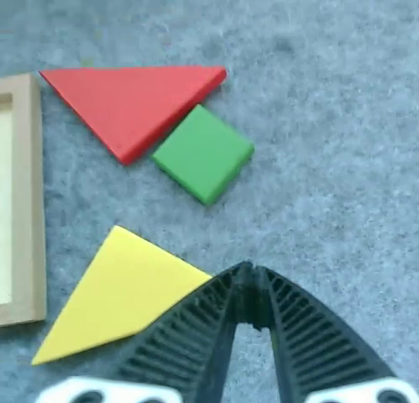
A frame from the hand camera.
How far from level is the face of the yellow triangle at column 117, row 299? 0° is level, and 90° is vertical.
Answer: 1°
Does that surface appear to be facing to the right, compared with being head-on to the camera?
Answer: no
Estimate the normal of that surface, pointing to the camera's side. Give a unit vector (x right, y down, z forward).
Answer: x=-0.21, y=-0.24, z=-0.95
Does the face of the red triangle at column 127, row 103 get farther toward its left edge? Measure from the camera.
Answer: yes
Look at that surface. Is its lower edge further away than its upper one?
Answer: no
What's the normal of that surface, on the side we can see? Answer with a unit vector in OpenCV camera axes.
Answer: x=-0.23, y=-0.24, z=-0.94
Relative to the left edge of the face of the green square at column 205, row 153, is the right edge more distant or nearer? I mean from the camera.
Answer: nearer
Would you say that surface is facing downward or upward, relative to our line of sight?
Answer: upward
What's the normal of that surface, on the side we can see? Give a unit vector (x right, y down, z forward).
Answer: x=-0.22, y=-0.21, z=-0.95
